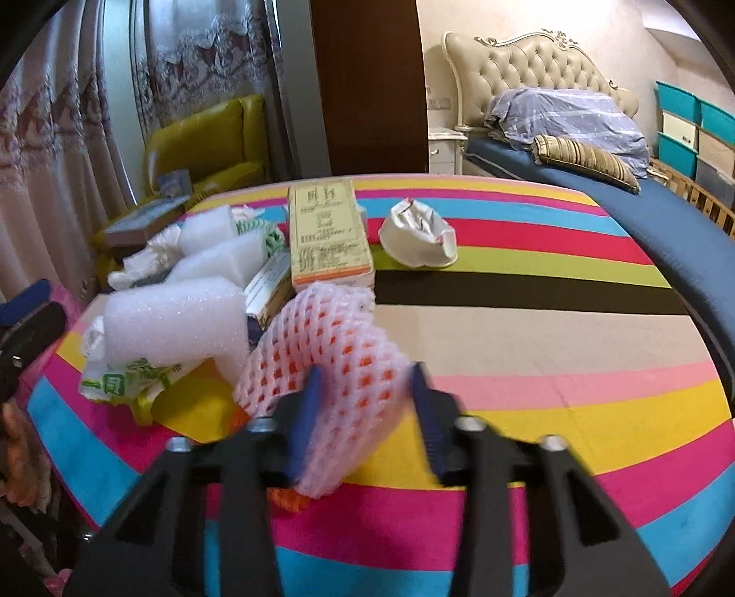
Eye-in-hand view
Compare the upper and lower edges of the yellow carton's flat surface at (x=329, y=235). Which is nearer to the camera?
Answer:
Lower.
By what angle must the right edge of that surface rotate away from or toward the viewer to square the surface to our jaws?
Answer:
0 degrees.
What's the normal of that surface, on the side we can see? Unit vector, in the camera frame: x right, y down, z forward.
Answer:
[0.00, -0.48, -0.88]
